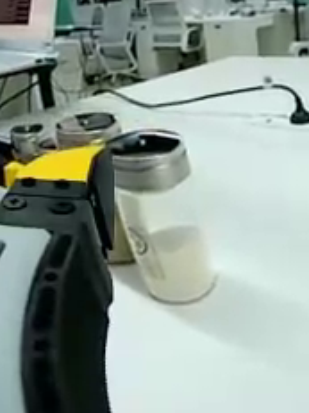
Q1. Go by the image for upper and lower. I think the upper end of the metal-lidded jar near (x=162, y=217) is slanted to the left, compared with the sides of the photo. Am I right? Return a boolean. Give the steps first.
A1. Ends: upper (x=146, y=130); lower (x=184, y=301)
Result: true

